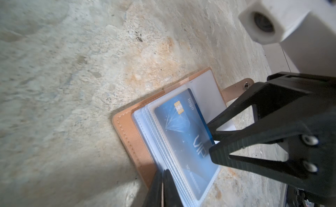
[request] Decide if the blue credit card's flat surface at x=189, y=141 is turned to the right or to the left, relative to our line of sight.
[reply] Right
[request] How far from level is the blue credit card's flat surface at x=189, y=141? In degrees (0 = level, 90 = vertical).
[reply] 2 degrees
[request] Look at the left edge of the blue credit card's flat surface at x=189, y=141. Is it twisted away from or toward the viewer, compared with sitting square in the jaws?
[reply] Toward
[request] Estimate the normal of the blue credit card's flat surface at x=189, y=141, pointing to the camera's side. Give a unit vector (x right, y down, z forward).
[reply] [0.58, -0.26, -0.77]
